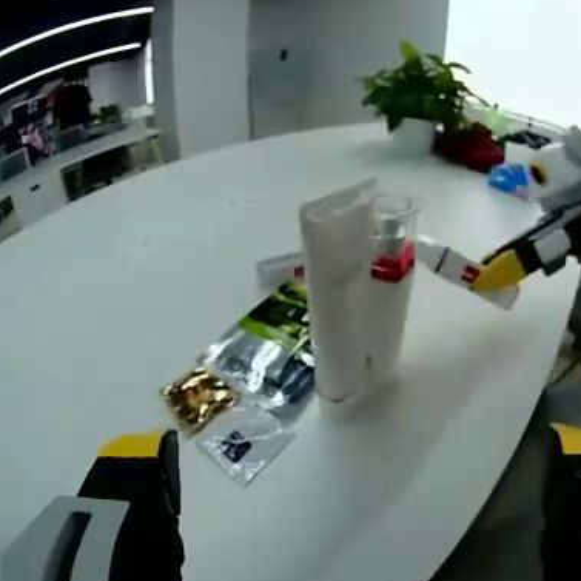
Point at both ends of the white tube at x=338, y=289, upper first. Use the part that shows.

x=338, y=178 and x=339, y=401

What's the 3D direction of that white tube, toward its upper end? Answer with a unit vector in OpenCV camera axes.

(-0.09, -0.83, -0.56)

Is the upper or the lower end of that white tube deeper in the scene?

lower

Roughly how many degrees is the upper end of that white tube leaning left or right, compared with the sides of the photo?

0°

